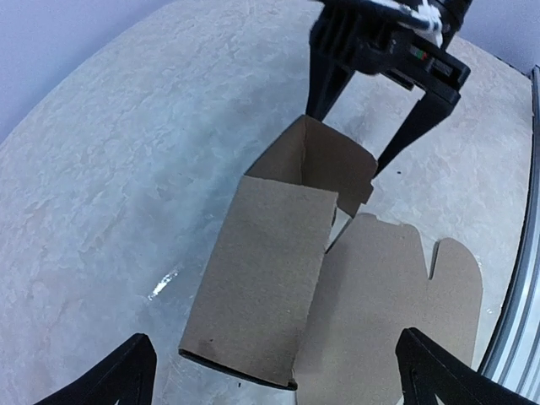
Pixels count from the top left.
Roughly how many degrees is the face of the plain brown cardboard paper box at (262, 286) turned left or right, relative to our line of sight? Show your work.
Normal (right, down, forward): x=-0.08, y=-0.45, z=-0.89
Result: Left by 6°
